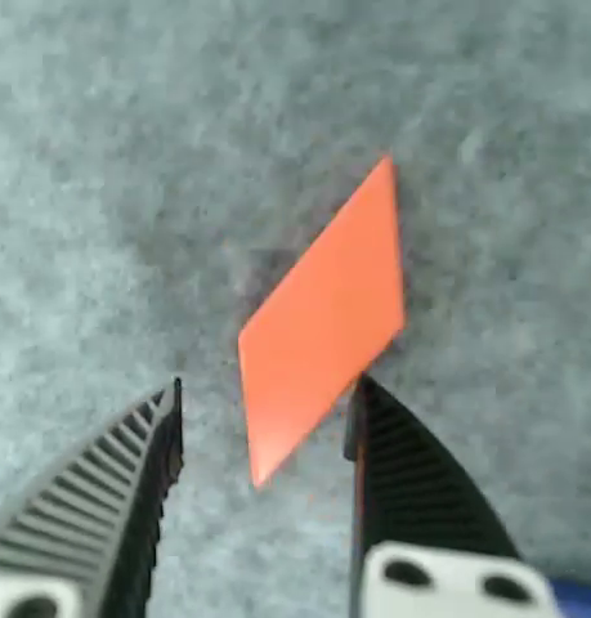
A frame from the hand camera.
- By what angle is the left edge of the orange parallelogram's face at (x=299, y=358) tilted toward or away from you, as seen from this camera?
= 28 degrees away from me
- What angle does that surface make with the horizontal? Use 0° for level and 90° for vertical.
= 34 degrees
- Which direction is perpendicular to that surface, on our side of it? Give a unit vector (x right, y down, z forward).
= x=-0.47, y=-0.10, z=-0.88
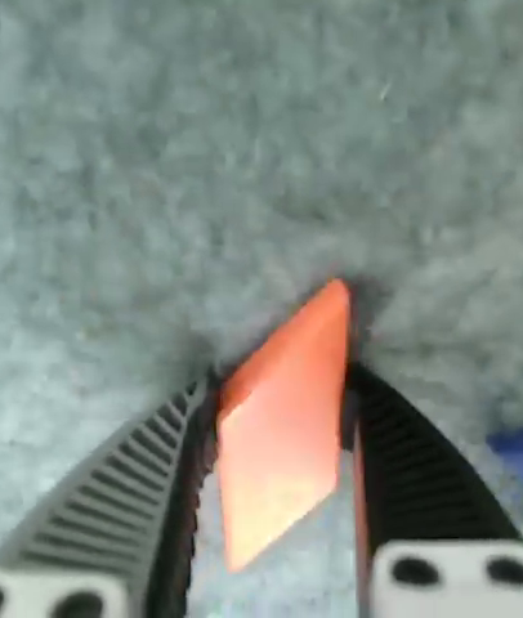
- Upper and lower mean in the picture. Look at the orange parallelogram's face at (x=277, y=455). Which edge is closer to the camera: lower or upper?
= the upper edge
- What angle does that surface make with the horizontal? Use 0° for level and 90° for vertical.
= 6 degrees
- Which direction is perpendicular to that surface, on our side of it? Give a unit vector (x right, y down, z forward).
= x=0.19, y=0.50, z=-0.85
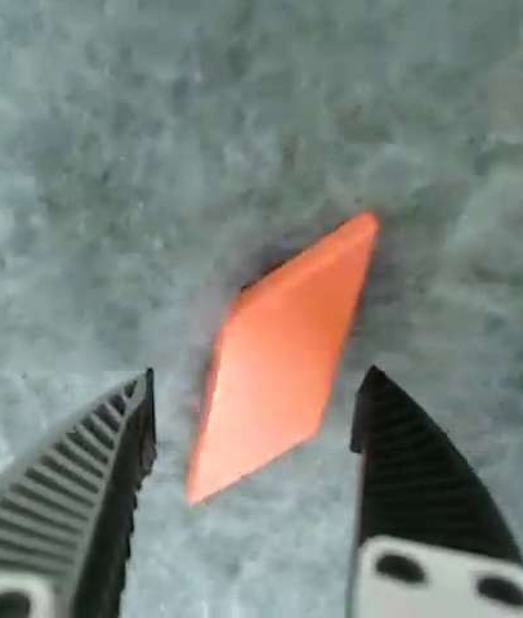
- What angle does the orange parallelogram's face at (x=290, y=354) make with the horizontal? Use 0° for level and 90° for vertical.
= 1 degree
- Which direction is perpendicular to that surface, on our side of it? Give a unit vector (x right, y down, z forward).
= x=0.09, y=0.38, z=-0.92
